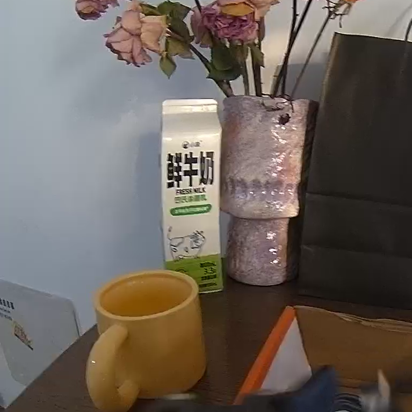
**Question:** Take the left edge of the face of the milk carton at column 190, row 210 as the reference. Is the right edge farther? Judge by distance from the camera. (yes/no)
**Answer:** Yes

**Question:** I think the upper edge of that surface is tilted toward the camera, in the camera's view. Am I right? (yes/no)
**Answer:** Yes

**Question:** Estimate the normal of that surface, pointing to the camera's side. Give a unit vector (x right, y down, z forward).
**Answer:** (0.19, 0.19, -0.96)

